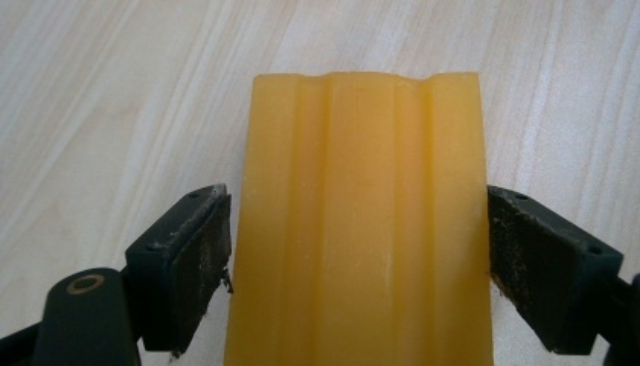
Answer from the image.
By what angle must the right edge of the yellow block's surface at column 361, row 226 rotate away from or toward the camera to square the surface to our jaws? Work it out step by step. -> Normal (right, down, forward): x=-0.10, y=-0.22, z=-0.97
Line between the fingertips: x=1.00, y=0.01, z=-0.01
Result: turn it away from the camera by 5°
